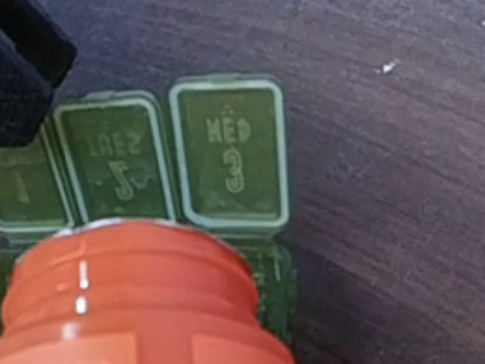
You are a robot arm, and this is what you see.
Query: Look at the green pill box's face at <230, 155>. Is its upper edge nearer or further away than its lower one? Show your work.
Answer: Normal (right, down, forward): [-0.11, 0.40, -0.91]
Result: Nearer.
